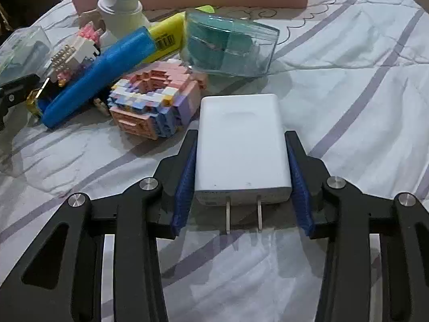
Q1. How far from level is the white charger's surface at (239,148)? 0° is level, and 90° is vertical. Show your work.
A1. Normal (right, down, forward): x=-0.12, y=-0.46, z=-0.88
Up: x=-0.16, y=-0.45, z=-0.88
Result: 2 deg

